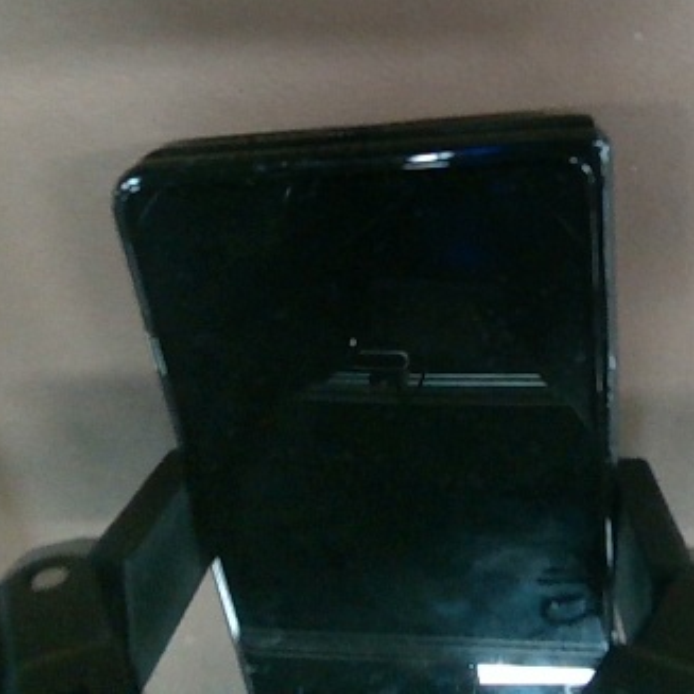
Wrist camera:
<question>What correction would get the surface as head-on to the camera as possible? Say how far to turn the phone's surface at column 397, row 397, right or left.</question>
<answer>Turn it right by 9°</answer>
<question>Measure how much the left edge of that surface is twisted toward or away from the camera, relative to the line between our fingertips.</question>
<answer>Away from the camera by 4°</answer>
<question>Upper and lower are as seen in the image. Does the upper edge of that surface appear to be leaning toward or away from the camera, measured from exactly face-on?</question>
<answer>Toward the camera</answer>
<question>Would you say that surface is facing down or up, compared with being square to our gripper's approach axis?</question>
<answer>Down</answer>
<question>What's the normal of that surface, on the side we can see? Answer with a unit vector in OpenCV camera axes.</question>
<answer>(-0.19, 0.48, -0.85)</answer>
